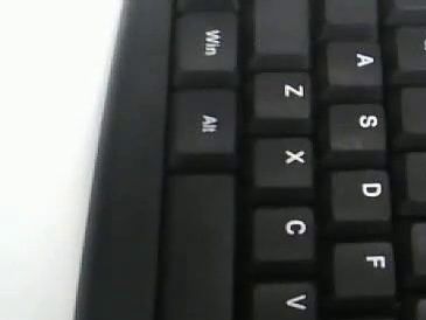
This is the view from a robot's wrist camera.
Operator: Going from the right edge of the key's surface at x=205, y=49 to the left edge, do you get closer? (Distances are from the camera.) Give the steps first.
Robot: Normal (right, down, forward): x=-0.25, y=-0.45, z=-0.85
Result: no
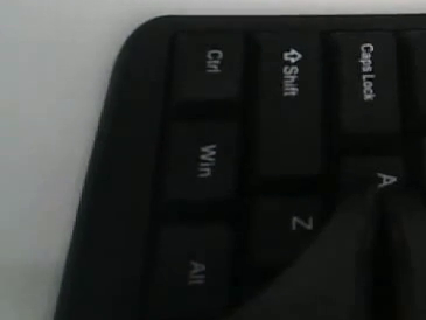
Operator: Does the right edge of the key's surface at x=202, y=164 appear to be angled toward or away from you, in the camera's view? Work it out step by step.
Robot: Normal (right, down, forward): x=-0.23, y=-0.32, z=-0.92
Result: toward me
